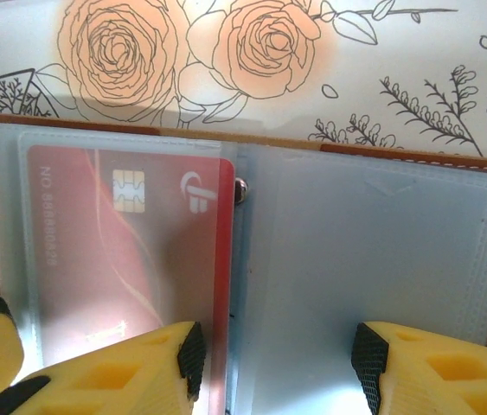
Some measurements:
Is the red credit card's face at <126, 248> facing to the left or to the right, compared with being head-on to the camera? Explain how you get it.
Normal (right, down, forward): x=-0.19, y=0.20, z=-0.96
Result: Left.
